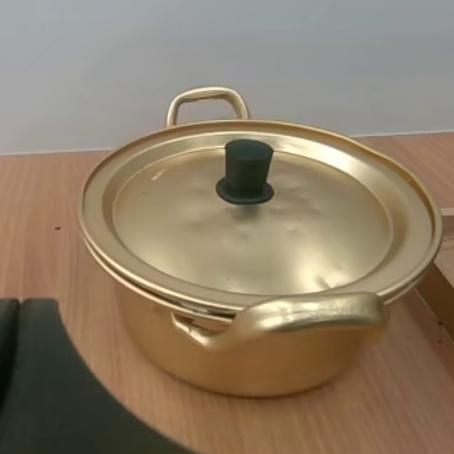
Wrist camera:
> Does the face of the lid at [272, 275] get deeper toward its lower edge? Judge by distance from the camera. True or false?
False
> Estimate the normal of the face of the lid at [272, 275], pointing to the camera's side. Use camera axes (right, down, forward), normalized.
x=0.05, y=-0.81, z=-0.59
